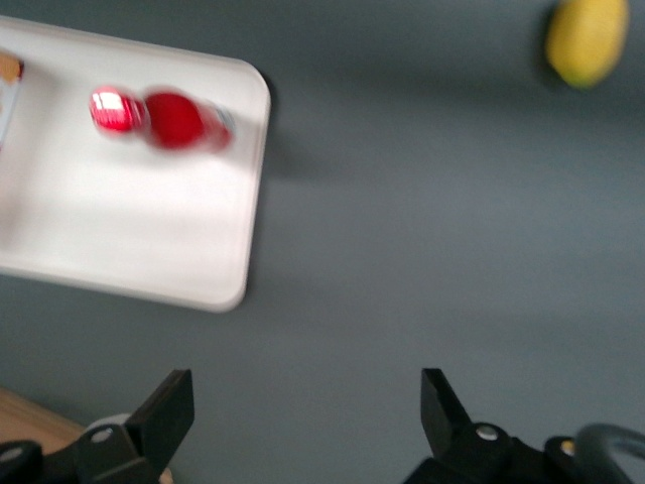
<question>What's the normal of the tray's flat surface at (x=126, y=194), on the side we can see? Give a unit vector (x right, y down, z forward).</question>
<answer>x=-0.03, y=0.19, z=-0.98</answer>
